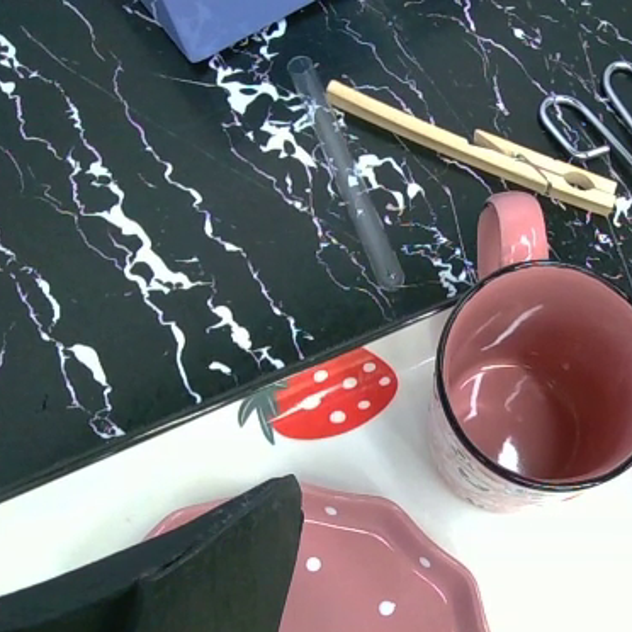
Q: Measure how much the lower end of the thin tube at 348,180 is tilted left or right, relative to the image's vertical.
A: Right by 23 deg.
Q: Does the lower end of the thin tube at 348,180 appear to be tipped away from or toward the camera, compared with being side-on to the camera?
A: Toward.
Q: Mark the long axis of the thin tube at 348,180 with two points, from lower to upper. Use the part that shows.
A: 394,289 and 296,57
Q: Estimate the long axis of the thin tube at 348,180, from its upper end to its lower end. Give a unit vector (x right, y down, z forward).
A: x=0.31, y=0.85, z=-0.42
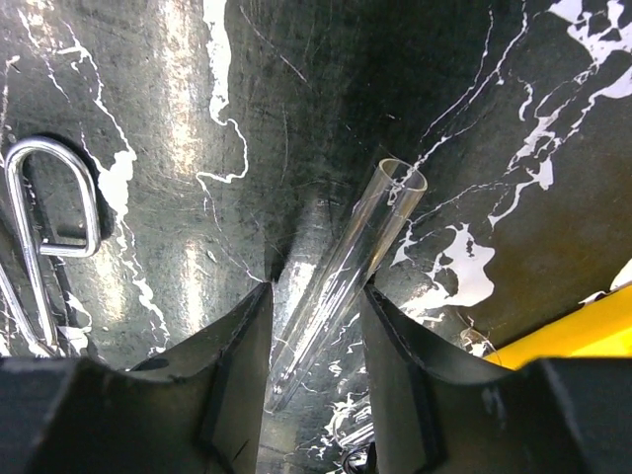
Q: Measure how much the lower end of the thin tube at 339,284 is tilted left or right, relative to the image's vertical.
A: Left by 31 deg.
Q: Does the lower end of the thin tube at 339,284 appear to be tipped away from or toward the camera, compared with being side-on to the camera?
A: Away.
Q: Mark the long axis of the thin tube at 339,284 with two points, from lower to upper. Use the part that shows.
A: 265,407 and 410,165
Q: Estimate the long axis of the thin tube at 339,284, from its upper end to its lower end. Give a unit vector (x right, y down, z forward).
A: x=-0.33, y=0.70, z=0.63
